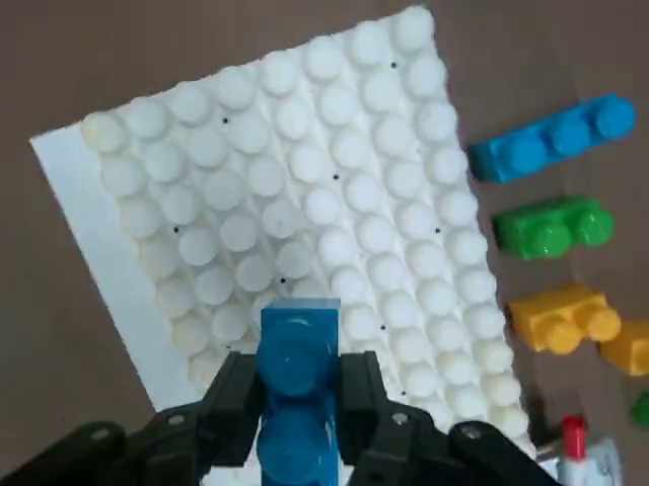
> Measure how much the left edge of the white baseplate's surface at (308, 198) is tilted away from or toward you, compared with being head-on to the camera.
0°
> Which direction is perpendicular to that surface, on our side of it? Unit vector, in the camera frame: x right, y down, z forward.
(0.04, 0.20, -0.98)
